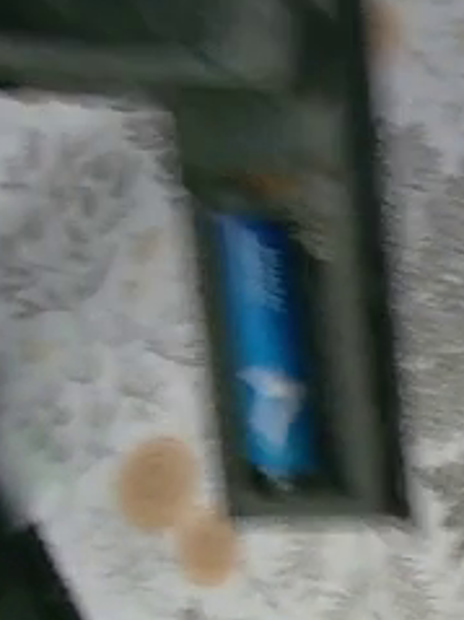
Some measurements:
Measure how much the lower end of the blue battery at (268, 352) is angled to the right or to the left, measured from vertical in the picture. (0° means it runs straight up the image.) 8° right
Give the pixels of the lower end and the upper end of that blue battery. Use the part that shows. (287, 486) and (248, 211)
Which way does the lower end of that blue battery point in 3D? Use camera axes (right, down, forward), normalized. x=0.12, y=0.99, z=-0.02
